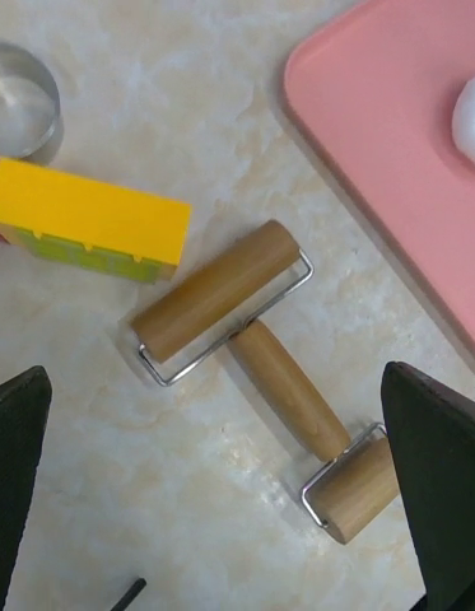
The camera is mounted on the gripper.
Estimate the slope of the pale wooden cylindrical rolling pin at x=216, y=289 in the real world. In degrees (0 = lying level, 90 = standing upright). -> 1°
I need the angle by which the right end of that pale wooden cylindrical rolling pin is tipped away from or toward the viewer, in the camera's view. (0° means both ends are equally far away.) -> away from the viewer by 11°
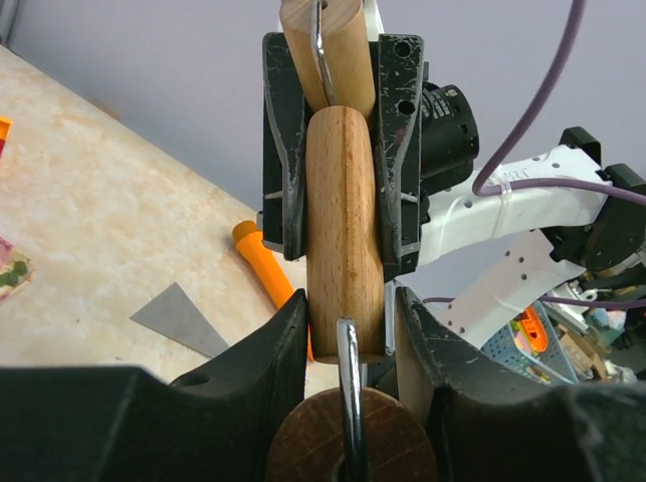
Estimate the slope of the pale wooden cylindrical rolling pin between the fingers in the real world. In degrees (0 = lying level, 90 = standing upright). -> 21°
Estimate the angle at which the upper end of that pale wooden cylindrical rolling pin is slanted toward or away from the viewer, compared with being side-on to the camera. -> away from the viewer by 29°
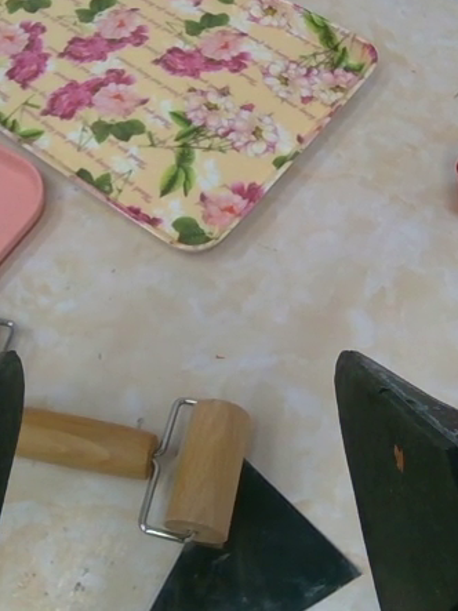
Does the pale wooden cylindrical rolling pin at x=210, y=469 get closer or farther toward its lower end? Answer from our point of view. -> closer
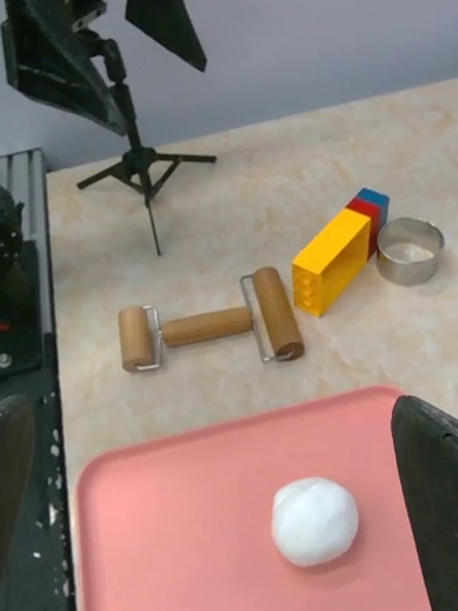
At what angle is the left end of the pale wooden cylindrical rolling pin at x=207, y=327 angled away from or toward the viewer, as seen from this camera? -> toward the viewer by 3°
